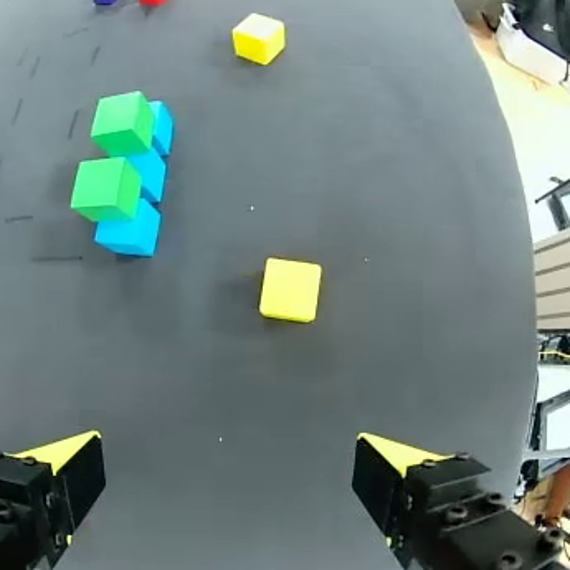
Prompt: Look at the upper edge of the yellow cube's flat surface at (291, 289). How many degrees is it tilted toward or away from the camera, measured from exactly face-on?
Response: 8 degrees away from the camera

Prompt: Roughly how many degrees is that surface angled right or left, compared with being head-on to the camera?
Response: 2 degrees right

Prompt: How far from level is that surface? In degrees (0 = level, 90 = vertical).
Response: 1 degree

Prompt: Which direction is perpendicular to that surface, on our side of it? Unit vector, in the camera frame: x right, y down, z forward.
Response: (0.02, -0.15, -0.99)

